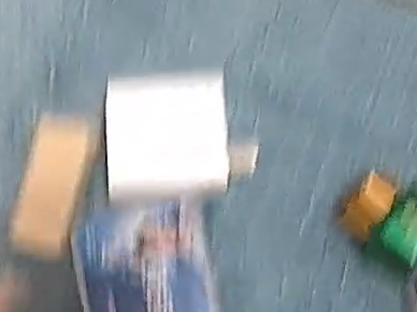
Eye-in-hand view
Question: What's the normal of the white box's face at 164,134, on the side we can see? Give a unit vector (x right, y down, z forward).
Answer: (0.04, -0.29, -0.96)

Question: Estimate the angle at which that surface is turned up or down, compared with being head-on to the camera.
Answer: 19° up

